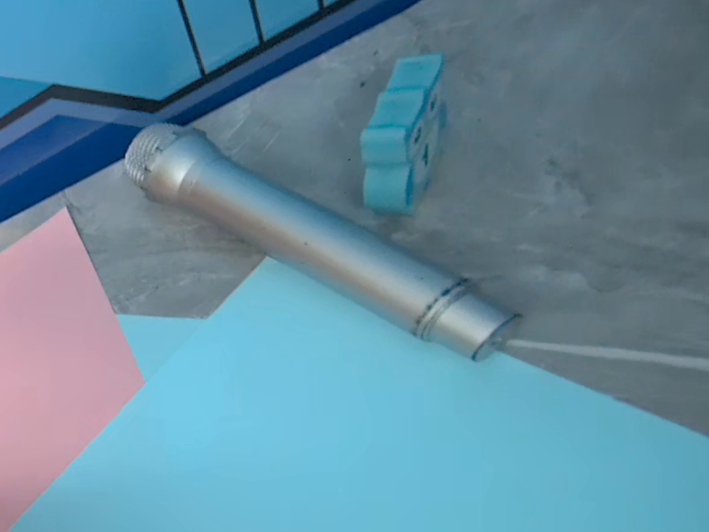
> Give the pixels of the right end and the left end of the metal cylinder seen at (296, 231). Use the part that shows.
(503, 343) and (133, 142)
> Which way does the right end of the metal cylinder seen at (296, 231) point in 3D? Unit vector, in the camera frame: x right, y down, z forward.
[0.76, 0.54, -0.36]
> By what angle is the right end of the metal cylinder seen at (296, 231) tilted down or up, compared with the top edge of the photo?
29° down
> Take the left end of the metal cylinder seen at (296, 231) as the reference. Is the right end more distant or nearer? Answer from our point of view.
nearer
